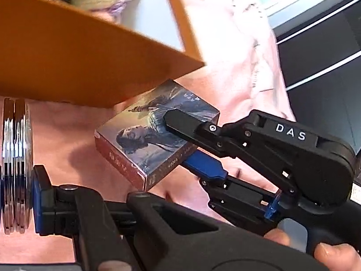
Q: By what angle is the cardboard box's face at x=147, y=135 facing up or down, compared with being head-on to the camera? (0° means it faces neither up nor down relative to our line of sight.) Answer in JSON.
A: {"direction": "up", "degrees": 34}
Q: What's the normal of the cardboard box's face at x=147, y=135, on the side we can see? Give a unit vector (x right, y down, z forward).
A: x=0.15, y=-0.55, z=-0.82
